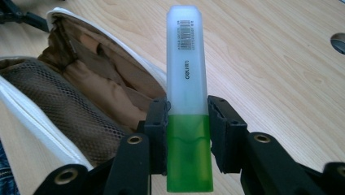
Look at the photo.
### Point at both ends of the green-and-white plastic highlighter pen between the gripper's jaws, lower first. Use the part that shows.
(190, 192) and (185, 5)

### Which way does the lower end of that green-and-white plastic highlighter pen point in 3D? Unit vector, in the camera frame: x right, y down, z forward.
x=0.00, y=0.95, z=-0.31

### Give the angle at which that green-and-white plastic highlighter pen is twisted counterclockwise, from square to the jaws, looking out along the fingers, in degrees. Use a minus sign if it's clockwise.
0

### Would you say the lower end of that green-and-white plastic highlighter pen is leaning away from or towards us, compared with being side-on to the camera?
Towards

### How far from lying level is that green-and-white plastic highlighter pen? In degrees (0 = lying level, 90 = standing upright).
6°

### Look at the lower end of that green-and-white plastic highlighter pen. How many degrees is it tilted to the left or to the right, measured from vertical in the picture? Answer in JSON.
{"direction": "right", "degrees": 2}

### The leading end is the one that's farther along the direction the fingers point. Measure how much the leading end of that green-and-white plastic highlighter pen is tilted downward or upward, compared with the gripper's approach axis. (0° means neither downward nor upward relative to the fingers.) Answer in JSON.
{"direction": "up", "degrees": 54}

